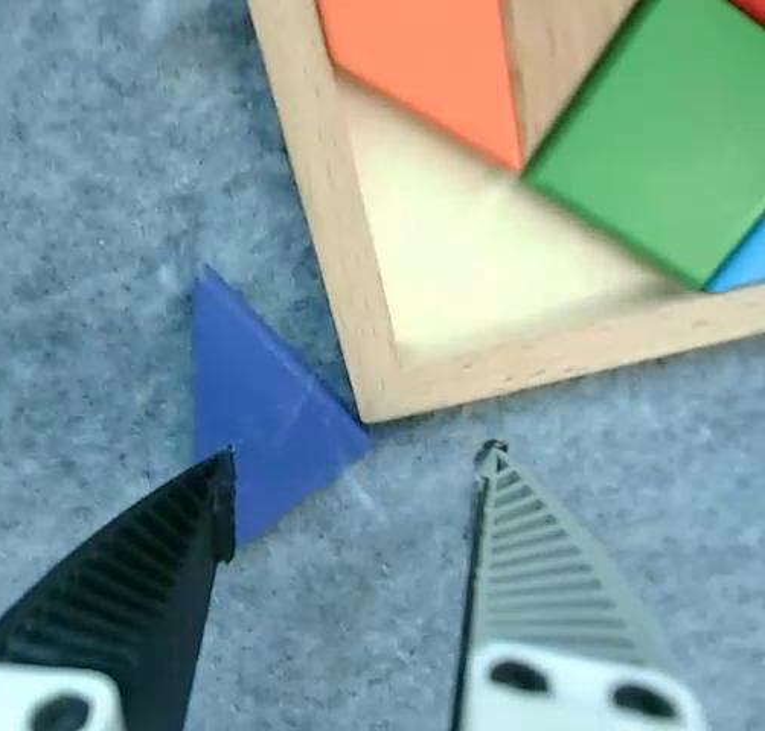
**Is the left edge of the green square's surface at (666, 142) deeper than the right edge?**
No

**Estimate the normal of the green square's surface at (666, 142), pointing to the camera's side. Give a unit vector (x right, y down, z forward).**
x=0.09, y=0.37, z=-0.93

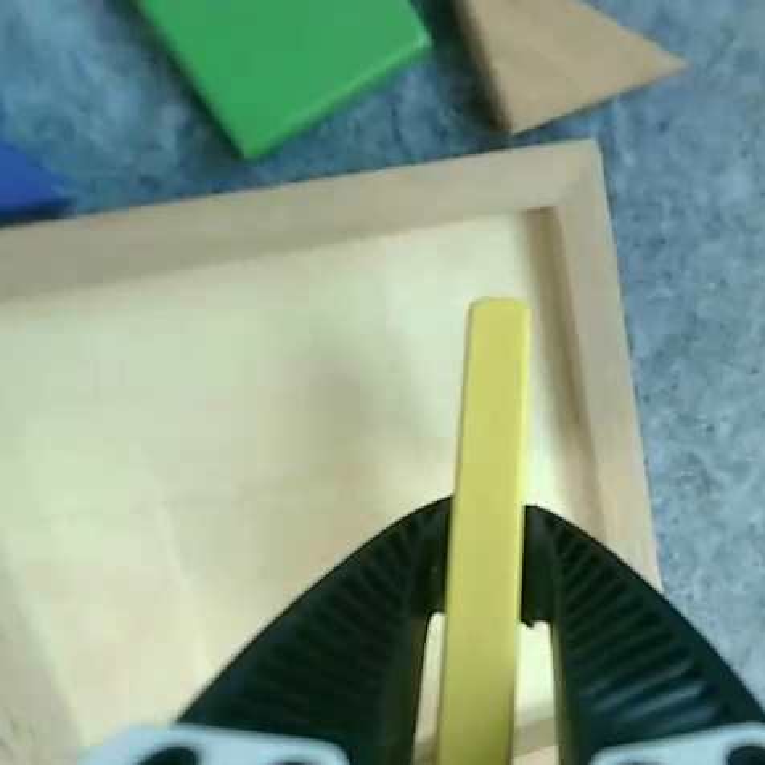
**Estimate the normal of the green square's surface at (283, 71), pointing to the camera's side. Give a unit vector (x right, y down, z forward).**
x=0.08, y=0.21, z=-0.97

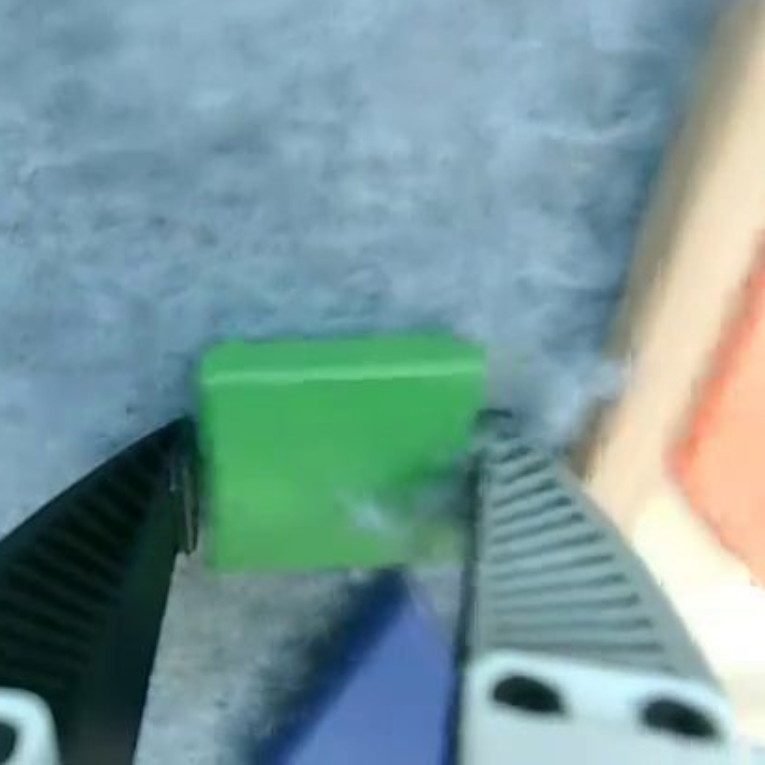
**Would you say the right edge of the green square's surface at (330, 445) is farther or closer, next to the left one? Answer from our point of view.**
Farther

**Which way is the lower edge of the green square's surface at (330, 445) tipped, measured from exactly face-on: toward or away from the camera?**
Away from the camera

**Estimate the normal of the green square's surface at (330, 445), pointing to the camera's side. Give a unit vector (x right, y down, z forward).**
x=0.17, y=0.60, z=-0.78

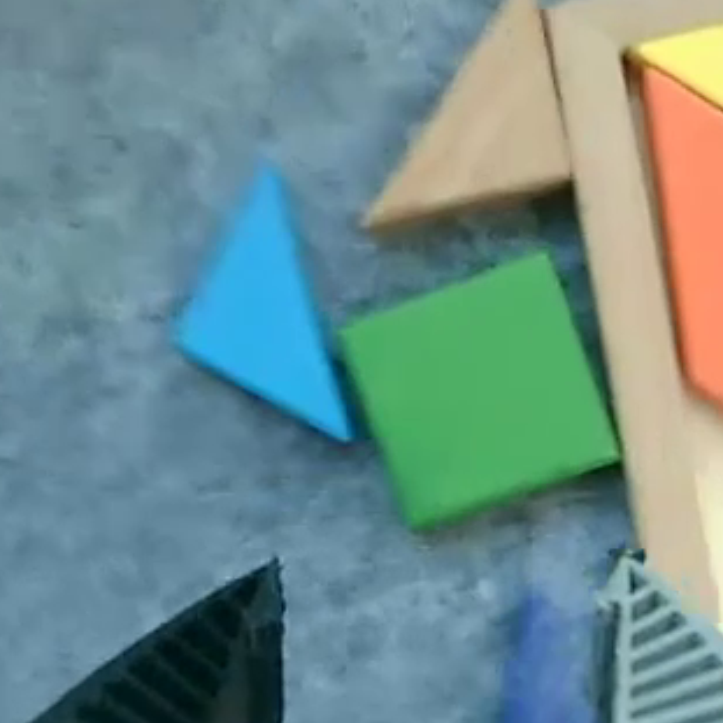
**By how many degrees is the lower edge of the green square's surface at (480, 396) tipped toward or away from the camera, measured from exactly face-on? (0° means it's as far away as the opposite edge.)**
Toward the camera by 2 degrees

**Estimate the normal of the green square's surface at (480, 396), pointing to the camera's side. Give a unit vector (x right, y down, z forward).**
x=-0.16, y=-0.06, z=-0.99

